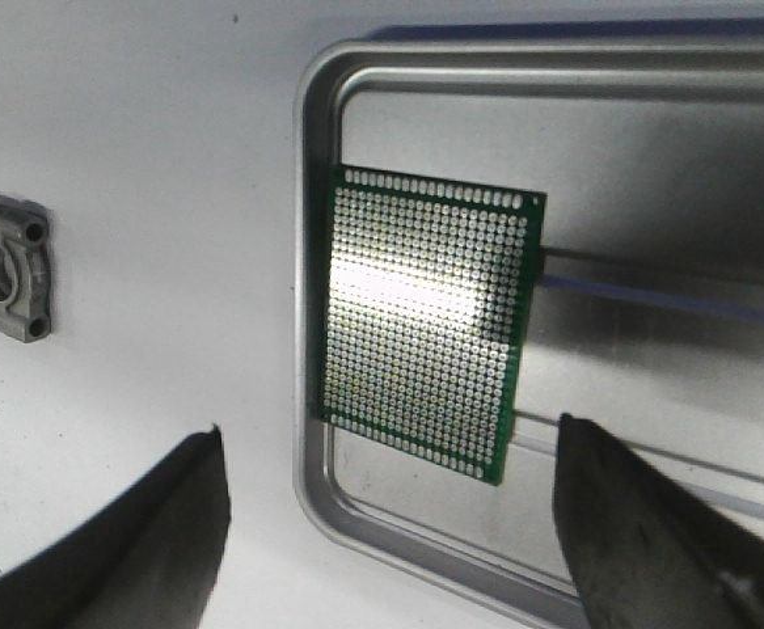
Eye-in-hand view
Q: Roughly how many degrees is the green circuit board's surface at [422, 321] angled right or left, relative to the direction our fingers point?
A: Left by 30 degrees
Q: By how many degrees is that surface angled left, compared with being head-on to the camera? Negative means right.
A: 27
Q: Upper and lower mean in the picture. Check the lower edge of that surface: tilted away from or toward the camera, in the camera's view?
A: Away from the camera
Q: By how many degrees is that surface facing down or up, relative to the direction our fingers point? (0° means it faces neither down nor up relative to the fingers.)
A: Up by 5 degrees
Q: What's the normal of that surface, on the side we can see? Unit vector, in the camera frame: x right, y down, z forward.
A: x=-0.50, y=0.26, z=-0.83
